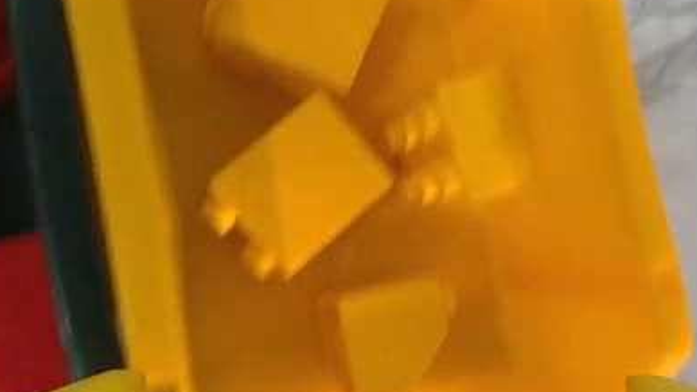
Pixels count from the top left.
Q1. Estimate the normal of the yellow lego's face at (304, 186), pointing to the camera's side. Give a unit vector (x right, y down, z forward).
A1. x=0.23, y=-0.03, z=-0.97

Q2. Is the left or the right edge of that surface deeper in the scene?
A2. Right

